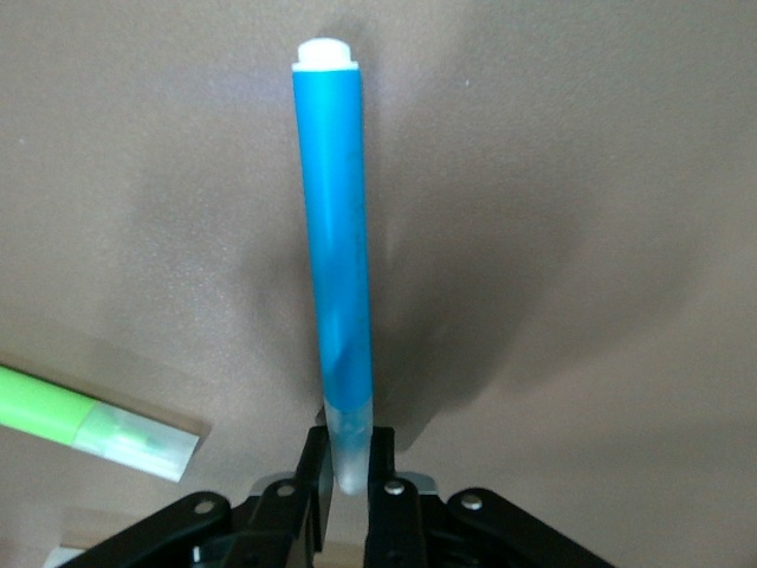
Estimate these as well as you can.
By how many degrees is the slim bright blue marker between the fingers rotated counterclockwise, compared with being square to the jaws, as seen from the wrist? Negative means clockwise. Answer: 0
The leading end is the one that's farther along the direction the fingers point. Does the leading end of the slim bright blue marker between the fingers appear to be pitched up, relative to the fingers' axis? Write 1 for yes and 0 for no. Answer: 0
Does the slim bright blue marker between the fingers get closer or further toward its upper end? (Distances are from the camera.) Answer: closer
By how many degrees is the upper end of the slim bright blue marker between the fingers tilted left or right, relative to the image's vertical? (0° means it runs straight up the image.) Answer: left by 4°
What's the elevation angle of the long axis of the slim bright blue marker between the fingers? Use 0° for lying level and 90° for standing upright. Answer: 6°
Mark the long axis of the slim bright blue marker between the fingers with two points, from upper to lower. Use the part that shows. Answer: (324,38) and (355,494)
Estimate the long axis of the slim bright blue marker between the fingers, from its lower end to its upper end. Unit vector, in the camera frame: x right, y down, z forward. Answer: (-0.02, -0.87, -0.50)
